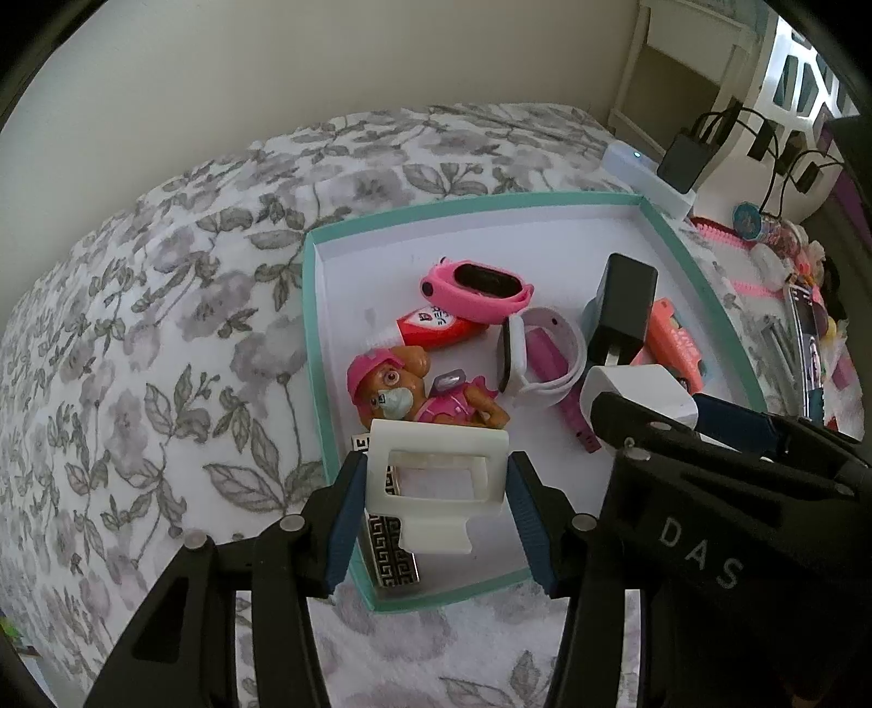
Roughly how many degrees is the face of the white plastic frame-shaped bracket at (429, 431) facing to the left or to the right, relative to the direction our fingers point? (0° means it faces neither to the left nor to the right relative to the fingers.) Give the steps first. Normal (right, down, forward): (0.12, -0.17, -0.98)
Fingers: (-0.02, -0.21, 0.98)
Result: 6 deg right
